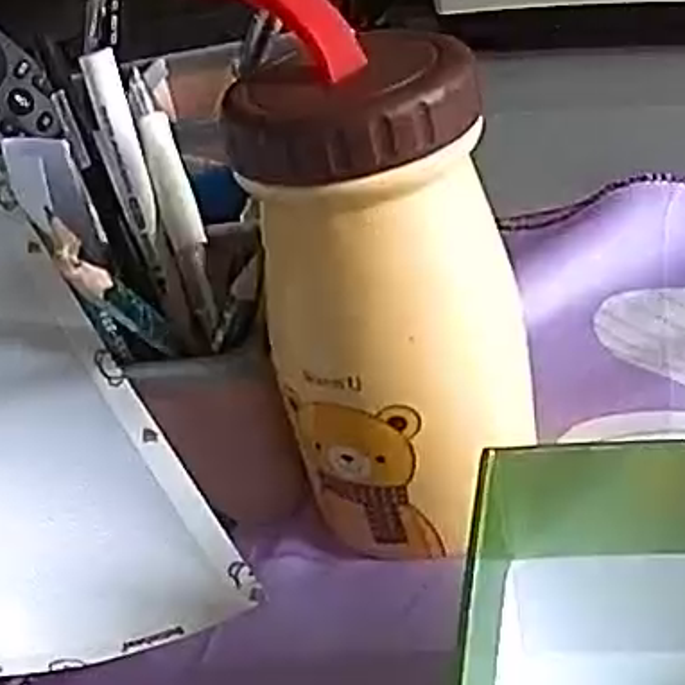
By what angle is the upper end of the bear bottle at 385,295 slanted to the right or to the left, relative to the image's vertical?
9° to the left
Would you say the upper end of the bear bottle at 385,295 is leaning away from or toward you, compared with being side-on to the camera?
toward me
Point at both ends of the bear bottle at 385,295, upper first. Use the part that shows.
347,35 and 428,557
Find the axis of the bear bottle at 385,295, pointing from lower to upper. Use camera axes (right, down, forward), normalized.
[-0.17, -0.86, -0.48]
